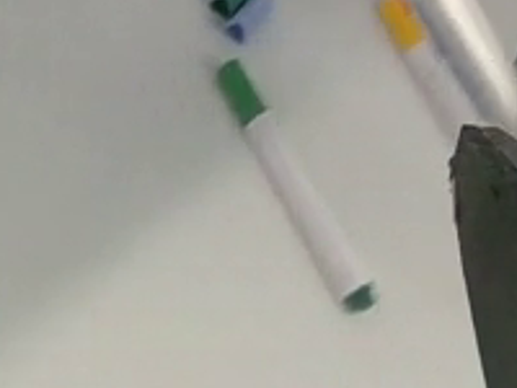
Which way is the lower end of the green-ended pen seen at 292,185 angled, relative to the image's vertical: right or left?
Right
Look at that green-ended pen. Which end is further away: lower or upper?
The upper end
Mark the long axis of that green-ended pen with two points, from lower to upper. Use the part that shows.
366,310 and 221,64
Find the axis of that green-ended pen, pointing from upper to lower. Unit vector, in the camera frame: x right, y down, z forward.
(0.46, 0.81, -0.35)
